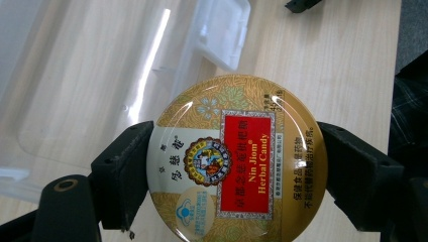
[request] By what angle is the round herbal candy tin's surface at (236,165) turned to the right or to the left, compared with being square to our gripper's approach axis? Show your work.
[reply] Normal (right, down, forward): x=-0.03, y=-0.08, z=-1.00
Fingers: x=0.00, y=-0.30, z=0.95
Result: To the left by 2°.
